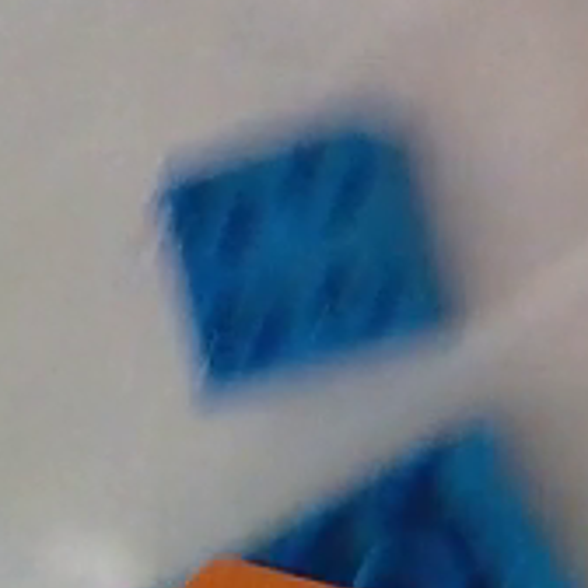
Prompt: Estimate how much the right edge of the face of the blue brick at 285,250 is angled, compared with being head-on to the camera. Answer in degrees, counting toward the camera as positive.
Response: 24

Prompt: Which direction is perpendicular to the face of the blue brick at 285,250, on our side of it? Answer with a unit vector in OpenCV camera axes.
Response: [-0.40, -0.05, -0.92]

